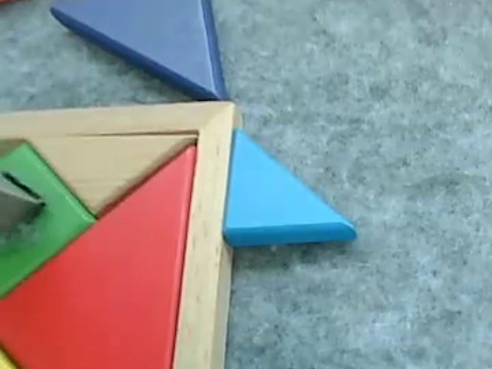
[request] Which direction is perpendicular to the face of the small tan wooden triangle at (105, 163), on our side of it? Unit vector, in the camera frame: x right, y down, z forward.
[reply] x=-0.29, y=-0.48, z=-0.83
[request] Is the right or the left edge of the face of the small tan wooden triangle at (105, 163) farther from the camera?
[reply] left
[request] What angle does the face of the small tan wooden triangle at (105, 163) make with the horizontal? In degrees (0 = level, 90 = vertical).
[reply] 1°
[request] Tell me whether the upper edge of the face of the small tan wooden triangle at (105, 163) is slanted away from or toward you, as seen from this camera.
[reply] away
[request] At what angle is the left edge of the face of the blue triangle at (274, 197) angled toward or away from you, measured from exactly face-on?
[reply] 18° away
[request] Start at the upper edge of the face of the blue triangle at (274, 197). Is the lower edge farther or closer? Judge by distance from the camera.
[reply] closer
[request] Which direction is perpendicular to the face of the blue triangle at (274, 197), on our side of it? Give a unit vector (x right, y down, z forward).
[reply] x=-0.30, y=-0.51, z=-0.80
